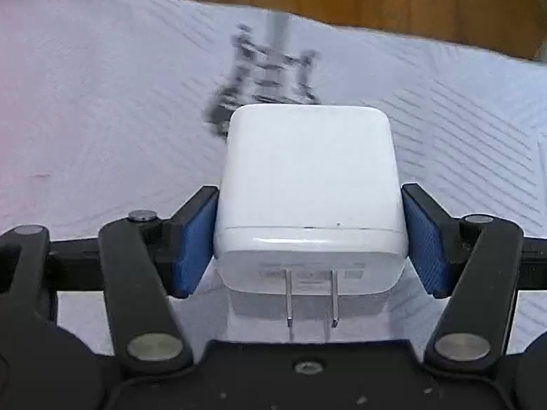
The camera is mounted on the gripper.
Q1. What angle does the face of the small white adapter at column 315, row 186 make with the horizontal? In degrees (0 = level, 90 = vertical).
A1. 11 degrees

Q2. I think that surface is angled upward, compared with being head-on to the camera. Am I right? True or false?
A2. True

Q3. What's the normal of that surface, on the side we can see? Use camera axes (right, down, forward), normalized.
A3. x=-0.02, y=-0.59, z=-0.80

